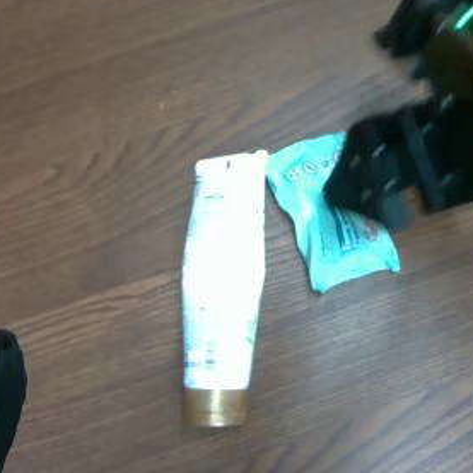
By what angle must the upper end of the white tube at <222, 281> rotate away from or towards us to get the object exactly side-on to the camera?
Turn it towards us by 12 degrees
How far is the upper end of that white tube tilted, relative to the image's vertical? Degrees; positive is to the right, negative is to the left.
3
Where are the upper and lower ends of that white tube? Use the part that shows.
<230, 148> and <213, 426>
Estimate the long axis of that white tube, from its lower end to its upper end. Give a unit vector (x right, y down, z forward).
(0.04, -0.96, 0.27)
